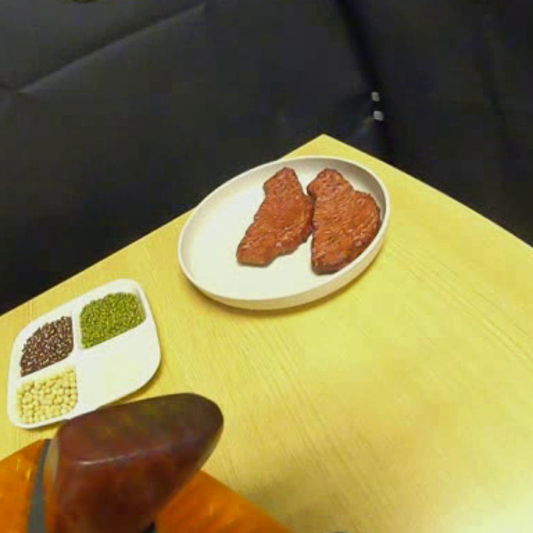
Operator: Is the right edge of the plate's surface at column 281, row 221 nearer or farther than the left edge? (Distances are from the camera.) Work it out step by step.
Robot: Normal (right, down, forward): (-0.36, -0.55, -0.75)
Result: nearer
